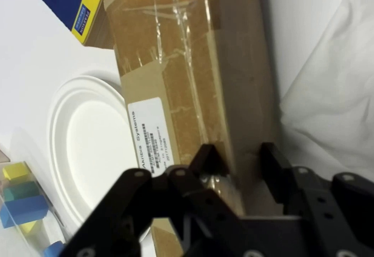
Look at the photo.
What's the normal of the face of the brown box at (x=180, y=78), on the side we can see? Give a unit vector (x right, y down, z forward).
(-0.68, 0.22, -0.70)
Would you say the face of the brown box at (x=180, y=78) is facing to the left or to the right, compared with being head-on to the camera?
left
